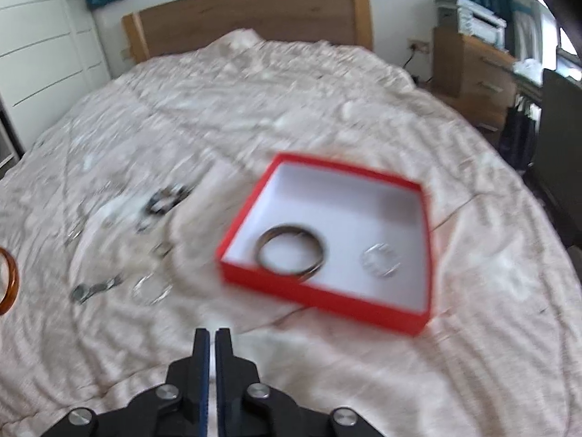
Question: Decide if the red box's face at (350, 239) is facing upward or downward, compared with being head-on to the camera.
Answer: Up

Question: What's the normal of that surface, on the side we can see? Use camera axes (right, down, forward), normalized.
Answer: x=0.02, y=-0.75, z=-0.66

